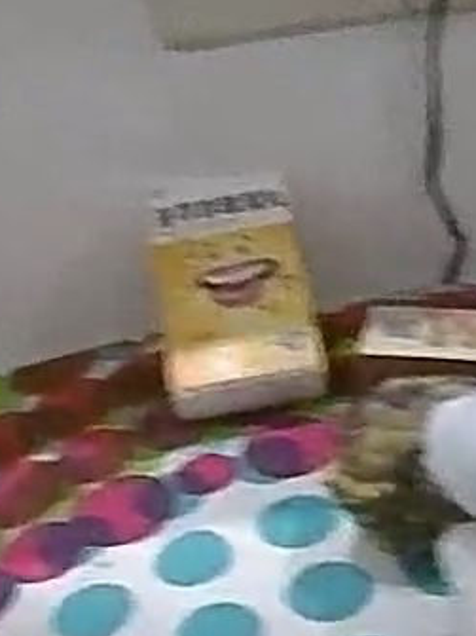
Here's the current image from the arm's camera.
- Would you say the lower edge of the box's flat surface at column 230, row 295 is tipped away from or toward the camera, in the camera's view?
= toward
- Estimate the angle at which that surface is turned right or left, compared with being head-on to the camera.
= 5° left
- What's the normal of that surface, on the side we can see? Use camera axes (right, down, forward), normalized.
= x=-0.07, y=-0.42, z=-0.91
